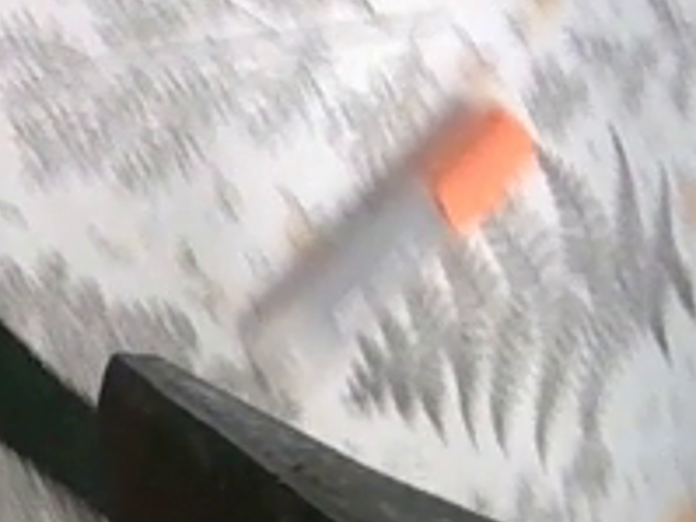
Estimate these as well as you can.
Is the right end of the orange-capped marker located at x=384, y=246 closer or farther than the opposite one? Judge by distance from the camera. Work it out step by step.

Ends: right x=519, y=119; left x=256, y=366
Axis, left to right (right, down, forward): (0.59, -0.60, 0.54)
Result: farther

